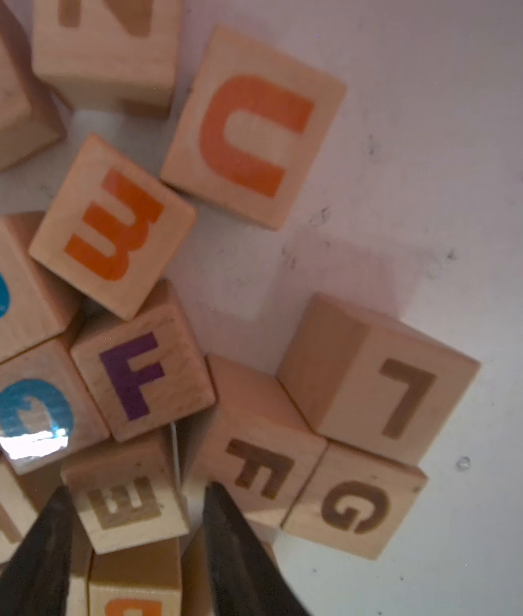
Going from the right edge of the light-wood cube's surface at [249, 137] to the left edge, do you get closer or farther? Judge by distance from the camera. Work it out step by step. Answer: Normal (right, down, forward): (0.27, 0.26, -0.93)
Result: closer
